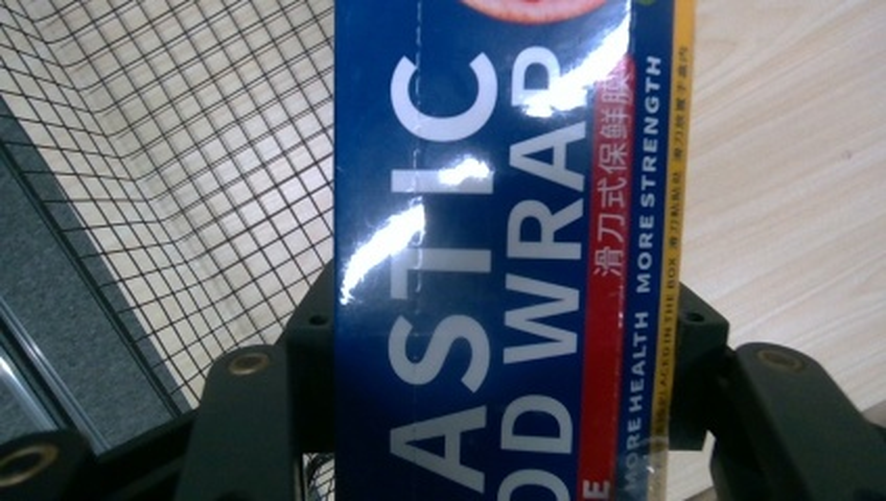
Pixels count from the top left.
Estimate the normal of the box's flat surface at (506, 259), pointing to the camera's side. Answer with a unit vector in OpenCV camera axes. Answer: (-0.03, 0.12, -0.99)
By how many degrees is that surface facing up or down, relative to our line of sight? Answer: Down by 8 deg.
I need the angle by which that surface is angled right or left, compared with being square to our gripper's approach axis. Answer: Left by 2 deg.
